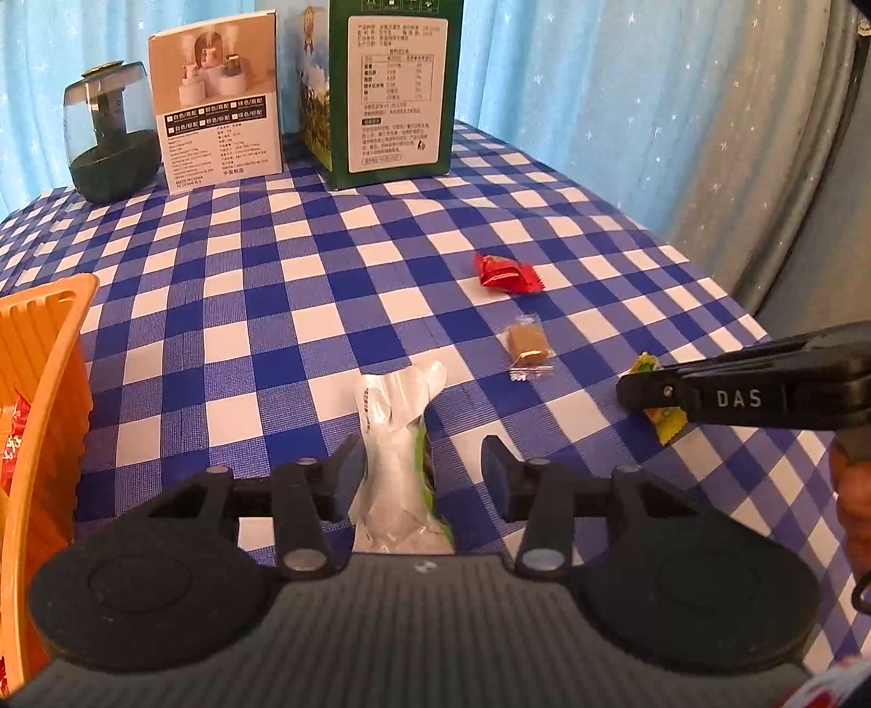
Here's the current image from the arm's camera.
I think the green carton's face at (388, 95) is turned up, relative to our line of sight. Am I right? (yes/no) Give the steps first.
Normal (right, down, forward): [0.45, 0.67, -0.60]
Result: No.
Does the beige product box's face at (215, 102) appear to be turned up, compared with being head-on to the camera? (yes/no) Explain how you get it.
Normal (right, down, forward): [0.33, 0.68, -0.66]
Result: No.
